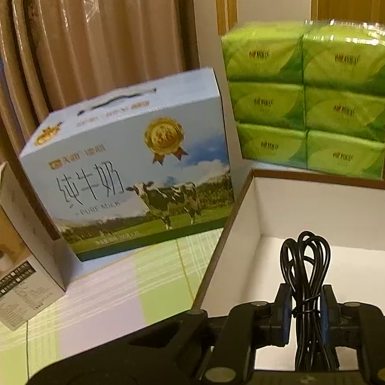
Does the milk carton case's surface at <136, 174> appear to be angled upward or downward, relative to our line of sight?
Down.
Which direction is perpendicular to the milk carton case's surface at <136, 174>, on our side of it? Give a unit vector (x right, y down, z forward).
x=0.06, y=0.60, z=-0.80
